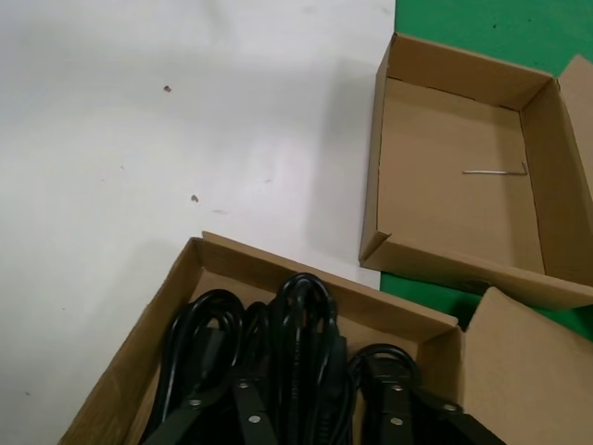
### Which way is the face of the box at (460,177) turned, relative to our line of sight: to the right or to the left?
Right

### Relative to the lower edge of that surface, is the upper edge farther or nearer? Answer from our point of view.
Farther

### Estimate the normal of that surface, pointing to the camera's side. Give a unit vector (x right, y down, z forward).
[0.15, -0.43, -0.89]

